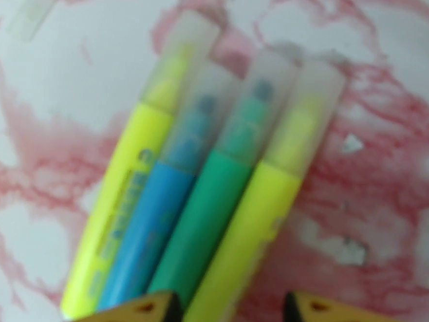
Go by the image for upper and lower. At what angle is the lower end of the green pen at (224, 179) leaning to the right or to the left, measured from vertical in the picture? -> Left by 25°.
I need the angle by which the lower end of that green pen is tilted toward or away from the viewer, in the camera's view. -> Away by 4°.
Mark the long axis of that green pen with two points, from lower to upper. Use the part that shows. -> (166, 301) and (282, 55)
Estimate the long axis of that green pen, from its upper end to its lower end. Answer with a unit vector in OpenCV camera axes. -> x=-0.43, y=0.90, z=0.01
